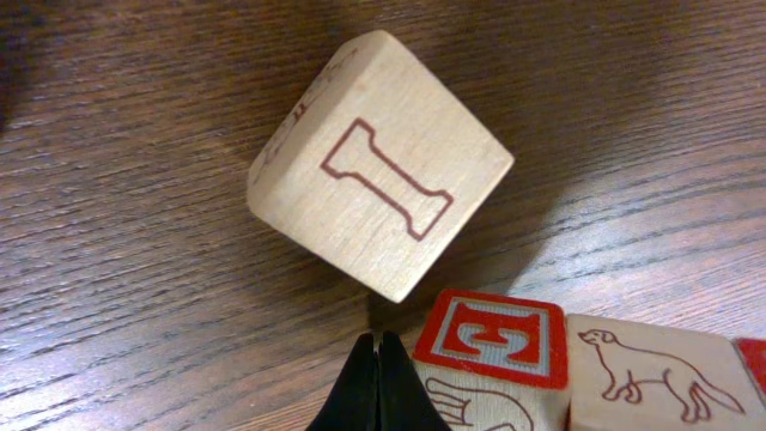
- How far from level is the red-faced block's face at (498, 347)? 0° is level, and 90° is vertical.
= 81 degrees
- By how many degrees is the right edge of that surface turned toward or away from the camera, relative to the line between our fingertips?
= toward by 4 degrees
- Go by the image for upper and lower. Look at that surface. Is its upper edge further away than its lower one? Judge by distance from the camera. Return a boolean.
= true
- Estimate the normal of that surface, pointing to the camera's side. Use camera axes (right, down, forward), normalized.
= (-0.05, -0.87, -0.48)
